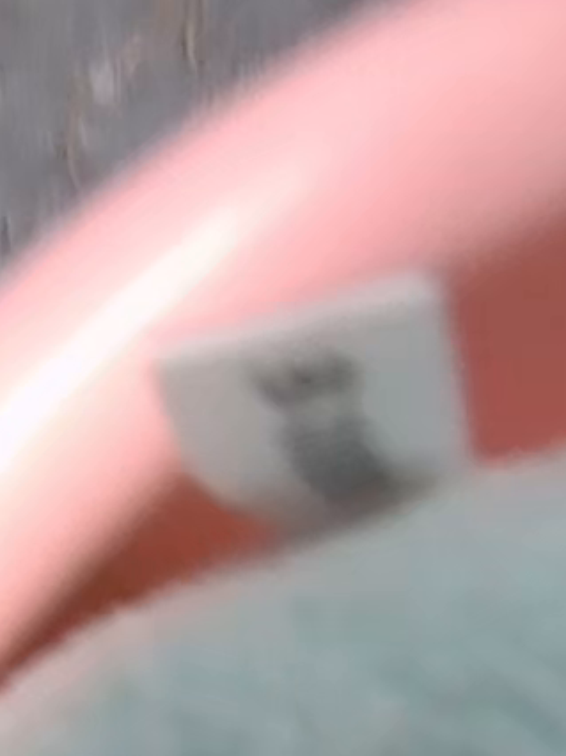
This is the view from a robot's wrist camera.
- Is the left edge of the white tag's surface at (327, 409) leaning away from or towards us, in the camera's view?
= towards us
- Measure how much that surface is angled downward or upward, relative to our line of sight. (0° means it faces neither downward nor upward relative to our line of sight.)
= 16 degrees downward
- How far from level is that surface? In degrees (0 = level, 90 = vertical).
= 20 degrees
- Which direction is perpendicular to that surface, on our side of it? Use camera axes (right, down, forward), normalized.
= (0.14, 0.24, -0.96)
